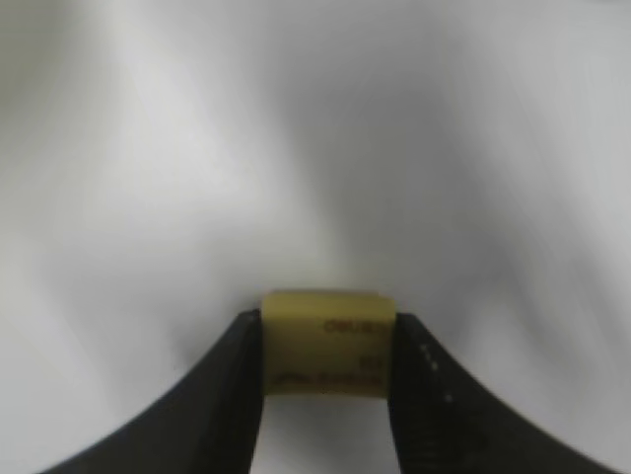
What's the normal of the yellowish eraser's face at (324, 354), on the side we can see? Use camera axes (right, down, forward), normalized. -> (0.00, 0.13, -0.99)
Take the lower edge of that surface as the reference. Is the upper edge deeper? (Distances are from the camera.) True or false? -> False.
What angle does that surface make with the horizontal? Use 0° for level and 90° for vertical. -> 8°.
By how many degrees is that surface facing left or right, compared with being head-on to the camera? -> 1° right.
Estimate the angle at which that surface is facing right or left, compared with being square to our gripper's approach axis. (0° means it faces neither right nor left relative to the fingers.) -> 0°.
